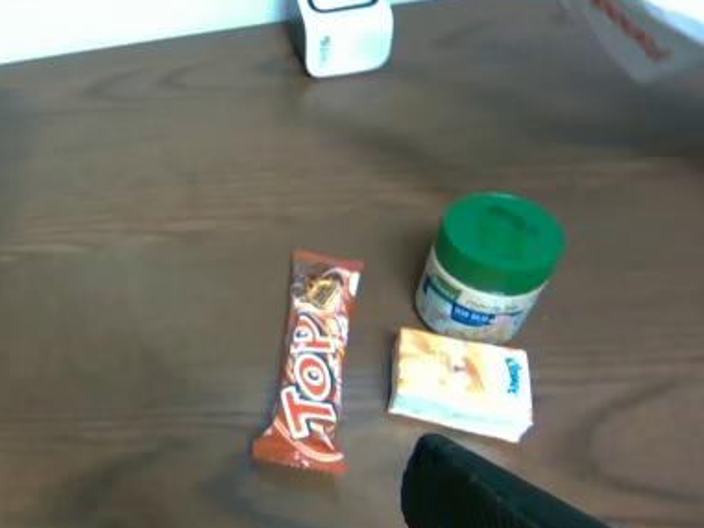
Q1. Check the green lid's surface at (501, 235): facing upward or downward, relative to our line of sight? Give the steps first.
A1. Normal (right, down, forward): [0.10, -0.61, -0.78]
Result: Upward.

